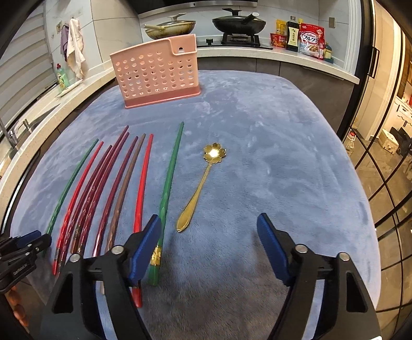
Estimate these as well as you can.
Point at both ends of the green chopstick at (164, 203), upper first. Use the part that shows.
(182, 121) and (154, 285)
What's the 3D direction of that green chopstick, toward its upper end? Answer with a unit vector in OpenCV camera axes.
x=0.03, y=-0.76, z=0.65
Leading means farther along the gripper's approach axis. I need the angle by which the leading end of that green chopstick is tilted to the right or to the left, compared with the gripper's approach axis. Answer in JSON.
{"direction": "right", "degrees": 1}
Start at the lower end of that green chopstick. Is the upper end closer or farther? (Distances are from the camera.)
farther
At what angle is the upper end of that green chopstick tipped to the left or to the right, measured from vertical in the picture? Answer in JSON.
{"direction": "right", "degrees": 10}
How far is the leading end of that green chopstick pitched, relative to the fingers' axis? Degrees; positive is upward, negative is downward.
37
